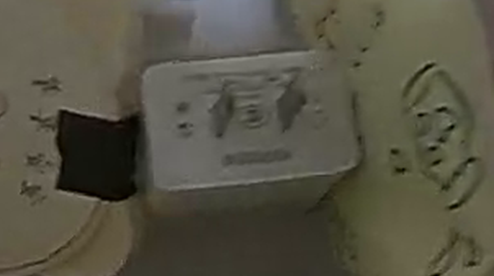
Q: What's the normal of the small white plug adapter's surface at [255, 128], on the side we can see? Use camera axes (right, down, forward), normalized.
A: [0.09, -0.18, -0.98]
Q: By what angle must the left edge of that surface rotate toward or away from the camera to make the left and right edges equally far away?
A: turn it away from the camera by 6°
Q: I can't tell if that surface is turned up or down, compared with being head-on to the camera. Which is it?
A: up
